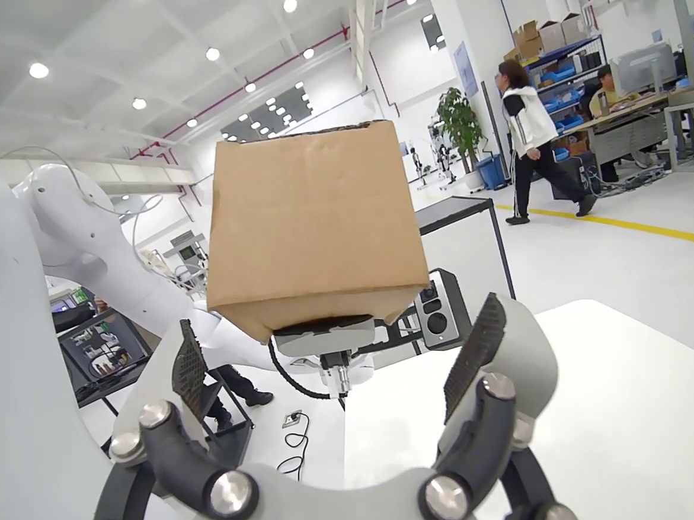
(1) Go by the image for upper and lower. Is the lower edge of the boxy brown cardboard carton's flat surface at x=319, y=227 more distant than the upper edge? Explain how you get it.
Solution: Normal (right, down, forward): (-0.02, -0.40, -0.91)
Result: no
